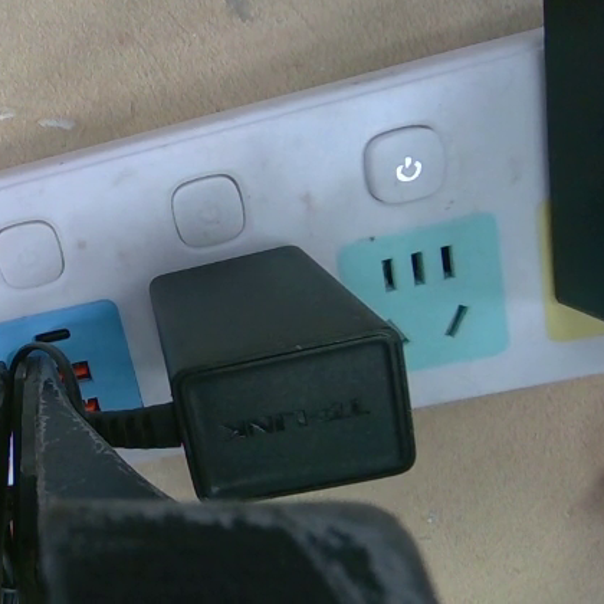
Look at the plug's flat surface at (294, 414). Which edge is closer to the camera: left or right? the left edge
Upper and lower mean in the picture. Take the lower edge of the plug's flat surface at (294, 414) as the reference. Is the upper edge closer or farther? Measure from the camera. closer
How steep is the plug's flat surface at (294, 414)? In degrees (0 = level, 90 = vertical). 4°
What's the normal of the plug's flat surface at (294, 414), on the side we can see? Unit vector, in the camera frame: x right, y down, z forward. x=0.32, y=0.31, z=-0.89
